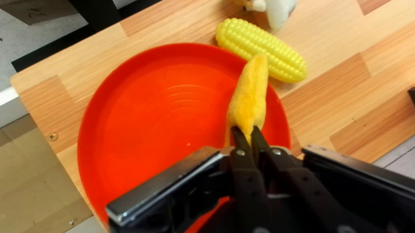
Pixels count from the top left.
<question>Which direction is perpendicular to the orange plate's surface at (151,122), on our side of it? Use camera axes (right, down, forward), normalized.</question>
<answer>x=0.15, y=0.05, z=-0.99</answer>
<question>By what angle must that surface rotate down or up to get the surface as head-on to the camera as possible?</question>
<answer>turn it 4 deg up</answer>
